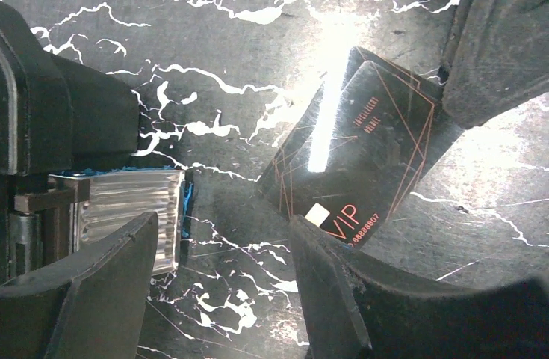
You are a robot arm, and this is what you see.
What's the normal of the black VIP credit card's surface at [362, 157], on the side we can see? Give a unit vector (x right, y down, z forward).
(-0.16, 0.13, -0.98)
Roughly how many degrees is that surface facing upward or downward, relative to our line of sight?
4 deg down
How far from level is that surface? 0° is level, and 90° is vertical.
5 deg
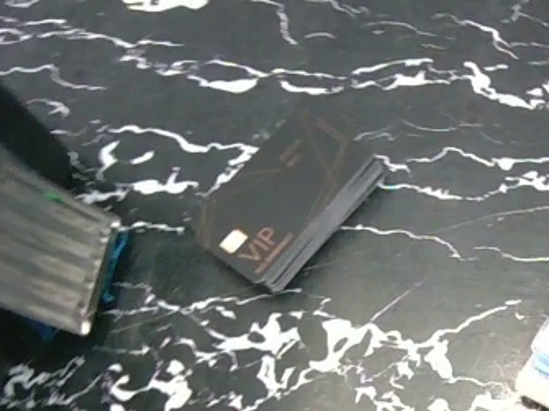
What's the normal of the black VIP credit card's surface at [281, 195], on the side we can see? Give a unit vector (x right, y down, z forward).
(-0.39, -0.54, -0.75)
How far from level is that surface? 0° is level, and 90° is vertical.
1 deg
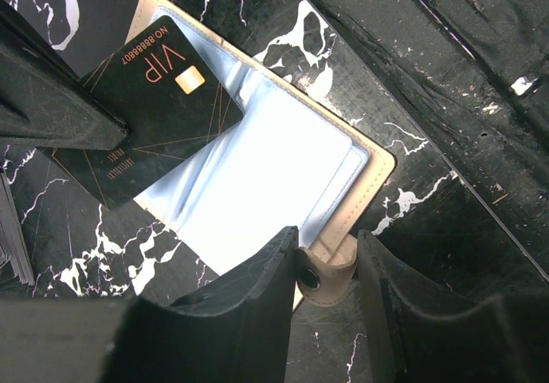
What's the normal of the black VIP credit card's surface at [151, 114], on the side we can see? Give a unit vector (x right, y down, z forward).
(0.02, 0.33, -0.94)
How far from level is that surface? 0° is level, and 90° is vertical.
33 deg
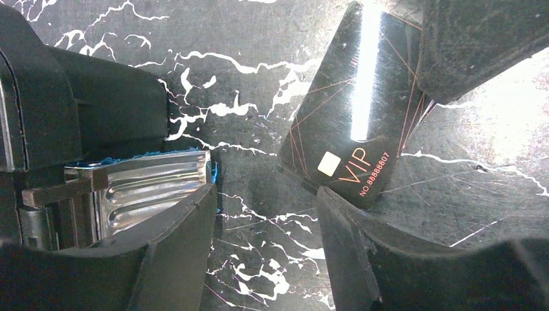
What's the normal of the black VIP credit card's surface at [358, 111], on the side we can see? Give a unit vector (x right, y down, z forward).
(-0.39, 0.09, -0.91)
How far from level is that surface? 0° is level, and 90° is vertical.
2 deg
